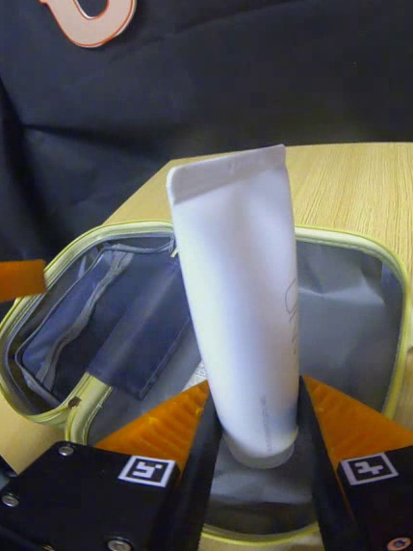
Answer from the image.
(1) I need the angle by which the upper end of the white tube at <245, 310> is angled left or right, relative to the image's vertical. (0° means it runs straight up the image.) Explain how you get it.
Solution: Ends: upper <230, 148>; lower <264, 468>
Result: 6 degrees left.
